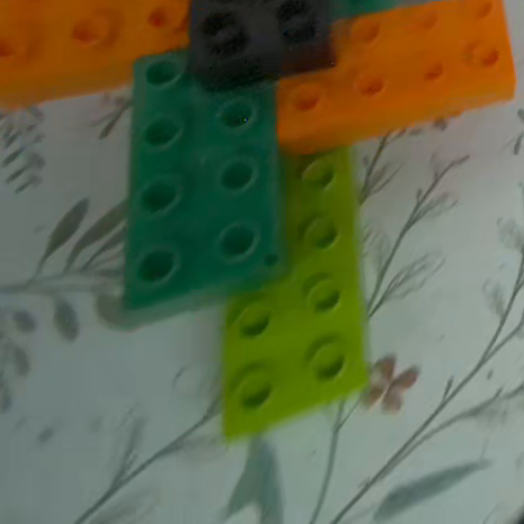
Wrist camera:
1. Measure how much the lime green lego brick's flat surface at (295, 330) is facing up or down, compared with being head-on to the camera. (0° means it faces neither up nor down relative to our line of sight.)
Up by 7 deg
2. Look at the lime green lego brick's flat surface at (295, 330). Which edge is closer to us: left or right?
The right edge
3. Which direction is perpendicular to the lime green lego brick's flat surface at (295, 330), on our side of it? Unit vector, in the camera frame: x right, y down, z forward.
x=-0.25, y=-0.19, z=-0.95
